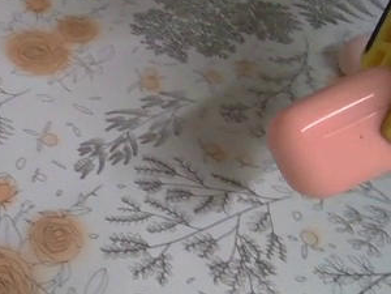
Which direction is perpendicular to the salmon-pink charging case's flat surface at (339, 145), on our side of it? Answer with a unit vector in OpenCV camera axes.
(0.32, 0.16, -0.93)

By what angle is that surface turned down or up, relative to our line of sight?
11° down

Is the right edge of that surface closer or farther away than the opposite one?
Farther away

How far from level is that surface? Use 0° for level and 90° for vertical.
49°

